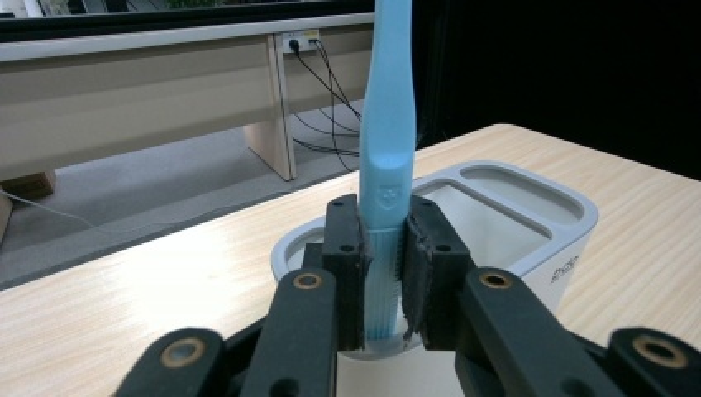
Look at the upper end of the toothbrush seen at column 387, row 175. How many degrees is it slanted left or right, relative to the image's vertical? 2 deg right
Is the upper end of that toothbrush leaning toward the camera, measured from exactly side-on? yes
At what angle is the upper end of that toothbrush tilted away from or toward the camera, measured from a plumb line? 12 deg away
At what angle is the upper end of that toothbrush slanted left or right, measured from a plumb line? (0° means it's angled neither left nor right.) 0 deg
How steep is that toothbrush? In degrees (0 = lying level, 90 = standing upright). 78 deg
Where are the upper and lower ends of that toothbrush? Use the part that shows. column 391, row 0 and column 382, row 341
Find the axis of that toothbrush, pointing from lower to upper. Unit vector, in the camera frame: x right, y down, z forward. [-0.01, -0.94, -0.33]
